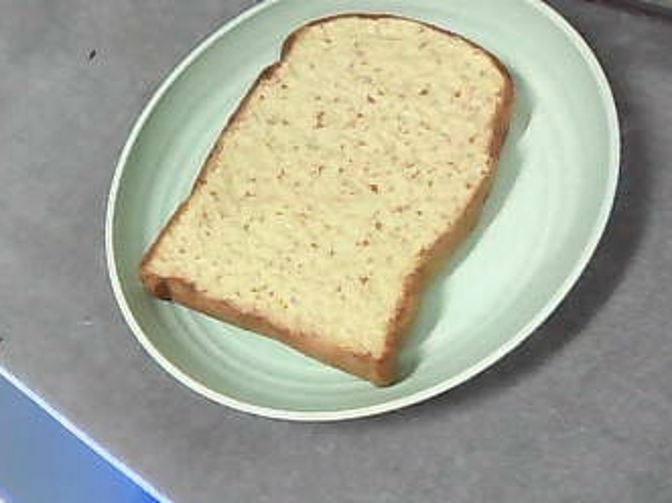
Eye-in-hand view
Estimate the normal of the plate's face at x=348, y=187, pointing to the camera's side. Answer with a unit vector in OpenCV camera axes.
x=-0.17, y=-0.47, z=-0.87

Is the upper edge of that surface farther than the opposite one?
yep

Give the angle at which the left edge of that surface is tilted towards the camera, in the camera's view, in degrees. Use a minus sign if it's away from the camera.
-11

